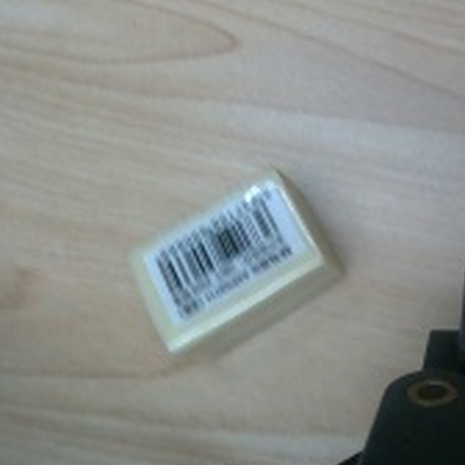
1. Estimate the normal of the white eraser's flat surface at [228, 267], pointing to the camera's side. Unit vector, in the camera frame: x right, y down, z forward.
x=-0.42, y=-0.24, z=-0.87
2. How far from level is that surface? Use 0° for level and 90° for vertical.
3 deg
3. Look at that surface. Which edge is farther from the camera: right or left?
left
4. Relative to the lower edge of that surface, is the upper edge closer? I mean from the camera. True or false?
false
